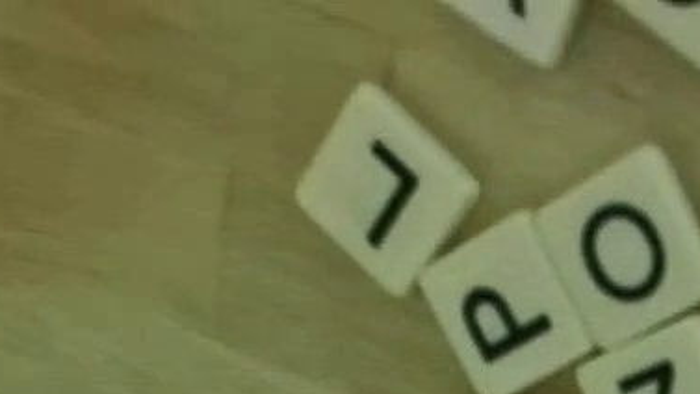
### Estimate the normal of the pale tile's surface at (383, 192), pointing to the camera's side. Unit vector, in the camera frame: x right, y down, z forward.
[-0.57, 0.07, -0.82]

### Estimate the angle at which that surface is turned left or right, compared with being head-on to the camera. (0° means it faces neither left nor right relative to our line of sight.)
left by 34°

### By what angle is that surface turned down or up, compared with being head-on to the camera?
down by 5°

